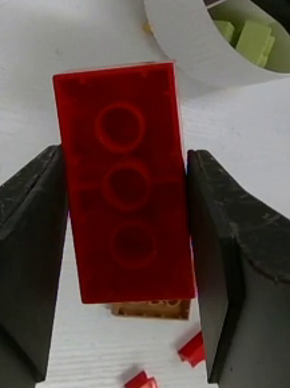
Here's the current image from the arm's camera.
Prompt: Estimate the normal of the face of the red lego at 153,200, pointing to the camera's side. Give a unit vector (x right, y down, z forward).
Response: (-0.07, 0.25, -0.96)

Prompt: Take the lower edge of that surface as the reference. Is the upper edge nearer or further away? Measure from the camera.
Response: nearer

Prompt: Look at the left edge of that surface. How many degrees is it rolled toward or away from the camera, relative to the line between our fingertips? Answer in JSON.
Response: {"direction": "away", "degrees": 4}

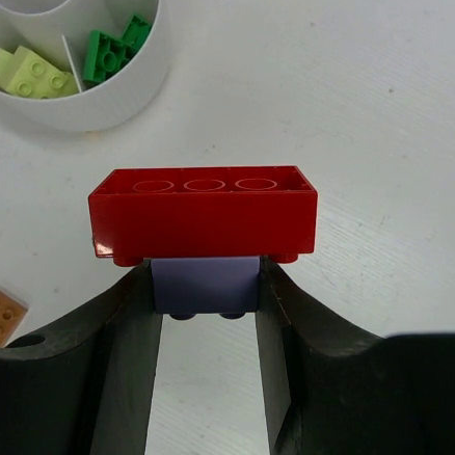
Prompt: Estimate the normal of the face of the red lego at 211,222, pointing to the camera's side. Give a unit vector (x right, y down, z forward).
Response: (0.02, 0.35, -0.94)

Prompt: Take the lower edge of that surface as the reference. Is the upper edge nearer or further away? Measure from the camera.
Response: nearer

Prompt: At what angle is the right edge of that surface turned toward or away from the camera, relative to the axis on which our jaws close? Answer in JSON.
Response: {"direction": "away", "degrees": 1}

